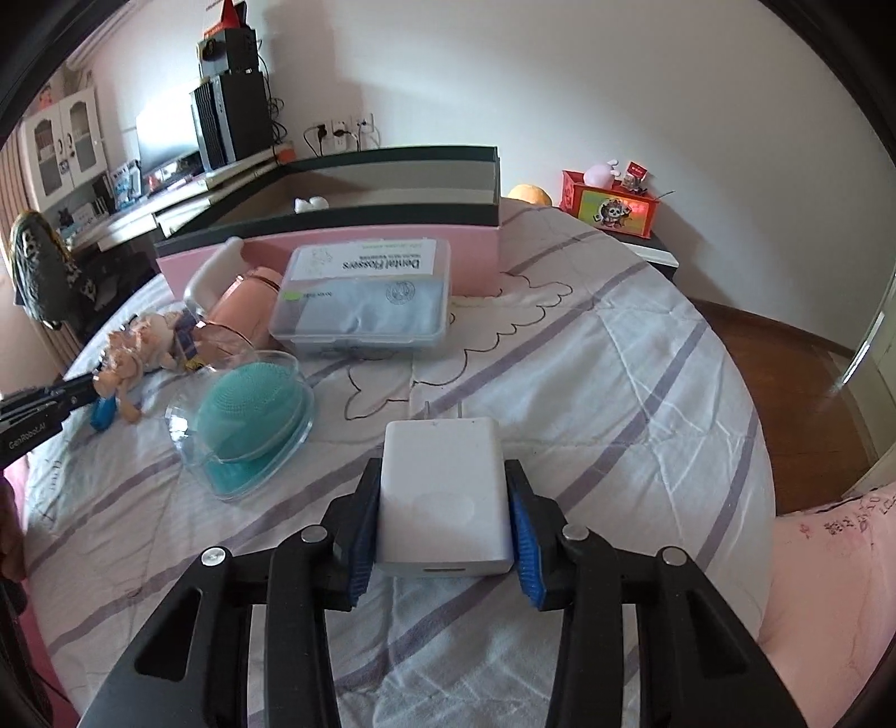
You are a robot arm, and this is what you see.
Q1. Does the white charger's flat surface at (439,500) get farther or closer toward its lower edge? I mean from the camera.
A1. Closer.

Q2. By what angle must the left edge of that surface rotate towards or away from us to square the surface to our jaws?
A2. Turn it towards us by 5°.

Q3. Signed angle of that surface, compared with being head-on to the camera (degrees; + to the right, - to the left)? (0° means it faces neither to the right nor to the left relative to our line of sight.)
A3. -5

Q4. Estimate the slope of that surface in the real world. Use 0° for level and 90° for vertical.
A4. 2°.

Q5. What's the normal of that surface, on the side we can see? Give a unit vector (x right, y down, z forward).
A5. x=-0.07, y=-0.73, z=-0.68

